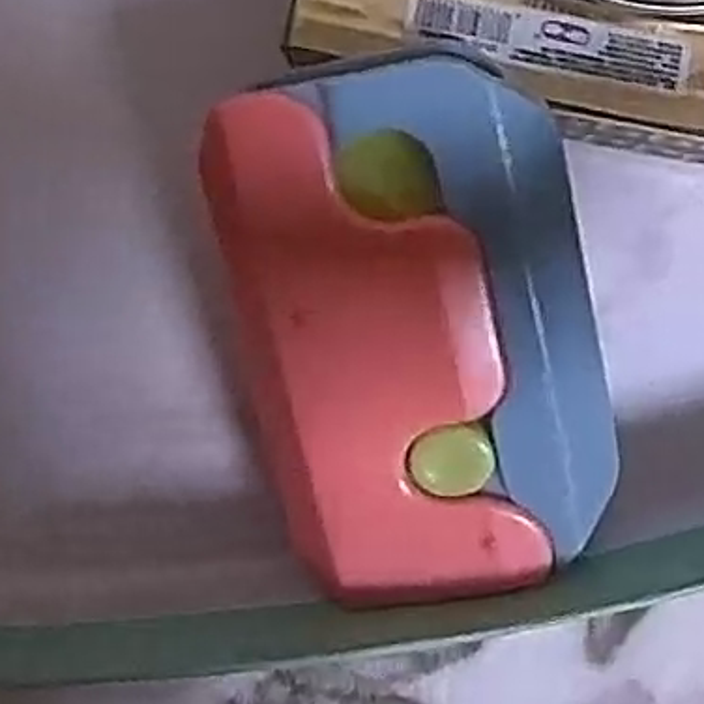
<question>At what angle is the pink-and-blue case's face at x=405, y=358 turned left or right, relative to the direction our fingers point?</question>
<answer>1 degree left.</answer>
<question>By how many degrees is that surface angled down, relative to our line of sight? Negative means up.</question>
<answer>21</answer>
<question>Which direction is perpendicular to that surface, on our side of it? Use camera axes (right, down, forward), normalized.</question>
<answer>[-0.01, 0.35, -0.94]</answer>
